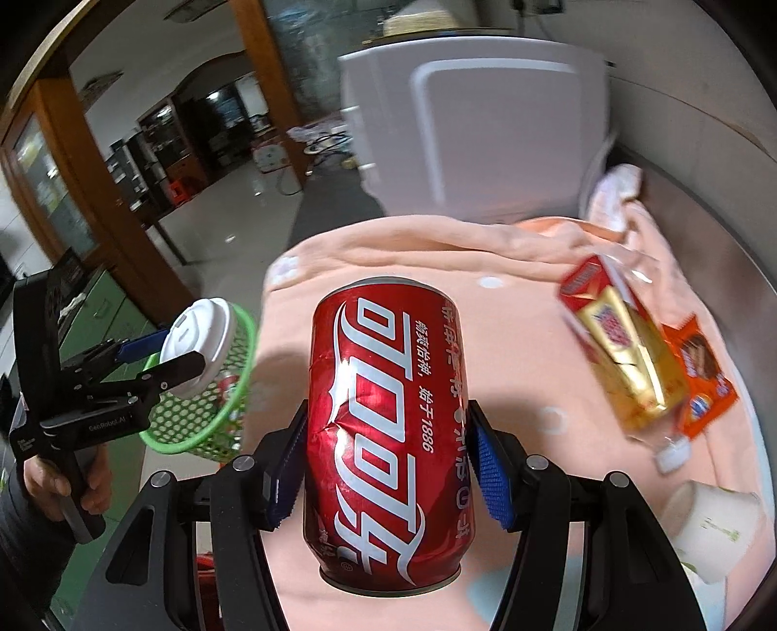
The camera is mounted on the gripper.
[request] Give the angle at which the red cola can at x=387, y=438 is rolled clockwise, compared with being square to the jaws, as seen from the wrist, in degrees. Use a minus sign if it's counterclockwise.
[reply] -3
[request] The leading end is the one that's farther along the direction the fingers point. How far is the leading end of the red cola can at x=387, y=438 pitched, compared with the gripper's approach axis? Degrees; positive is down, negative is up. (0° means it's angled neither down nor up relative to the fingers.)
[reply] -50
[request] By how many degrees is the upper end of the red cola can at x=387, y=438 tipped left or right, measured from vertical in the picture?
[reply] 2 deg left
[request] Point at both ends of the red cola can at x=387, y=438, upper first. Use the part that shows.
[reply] x=381, y=277 and x=393, y=595
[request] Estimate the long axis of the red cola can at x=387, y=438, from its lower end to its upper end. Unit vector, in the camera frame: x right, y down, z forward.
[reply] x=-0.04, y=-0.88, z=0.47
